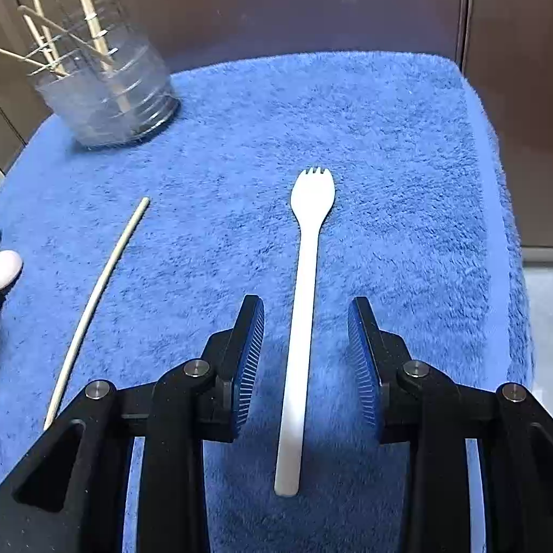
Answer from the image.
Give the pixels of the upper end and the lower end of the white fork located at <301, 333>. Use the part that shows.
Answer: <314, 166> and <287, 497>
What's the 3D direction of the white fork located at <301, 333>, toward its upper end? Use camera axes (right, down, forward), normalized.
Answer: x=0.12, y=-0.90, z=0.43
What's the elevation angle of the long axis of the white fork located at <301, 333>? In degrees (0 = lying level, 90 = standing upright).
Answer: 1 deg
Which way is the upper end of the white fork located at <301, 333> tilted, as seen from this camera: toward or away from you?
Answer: away
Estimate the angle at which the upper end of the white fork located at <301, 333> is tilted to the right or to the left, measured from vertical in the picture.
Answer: 5 deg right
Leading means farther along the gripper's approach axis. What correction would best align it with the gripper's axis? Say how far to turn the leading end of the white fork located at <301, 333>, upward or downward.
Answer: turn it 40 deg down
